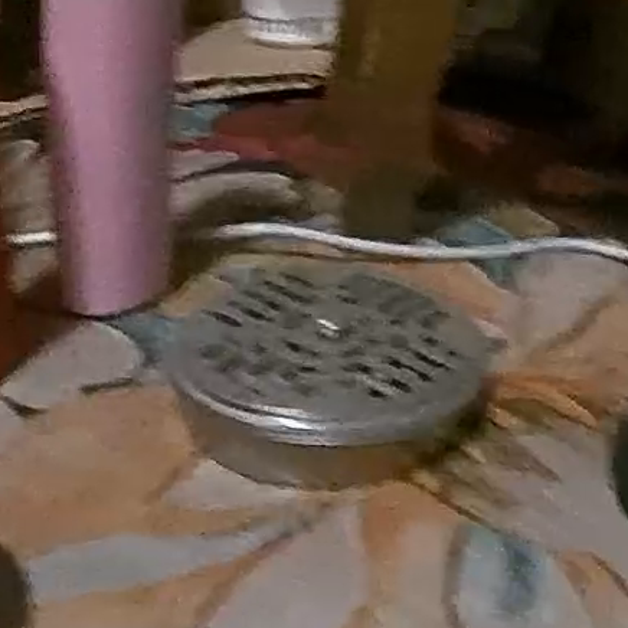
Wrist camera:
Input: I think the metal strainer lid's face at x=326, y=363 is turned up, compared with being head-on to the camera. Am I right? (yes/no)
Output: Yes.
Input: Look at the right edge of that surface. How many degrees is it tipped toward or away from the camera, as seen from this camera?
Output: 5° away from the camera.
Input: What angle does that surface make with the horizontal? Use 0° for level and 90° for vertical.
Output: 2°.
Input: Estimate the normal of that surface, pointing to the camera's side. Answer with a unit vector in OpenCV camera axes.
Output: [0.05, -0.85, -0.52]
